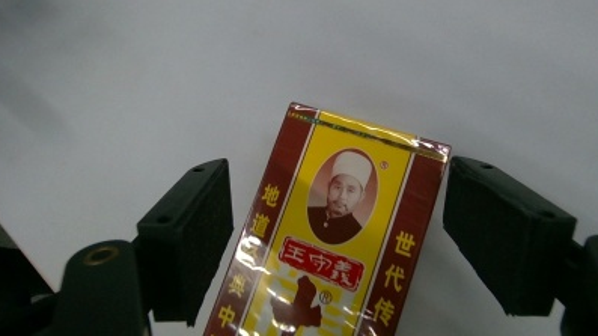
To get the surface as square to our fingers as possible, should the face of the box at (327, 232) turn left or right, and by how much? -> turn it 14° right
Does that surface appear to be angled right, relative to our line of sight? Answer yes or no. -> no
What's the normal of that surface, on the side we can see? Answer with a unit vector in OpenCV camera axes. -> (-0.24, -0.14, -0.96)
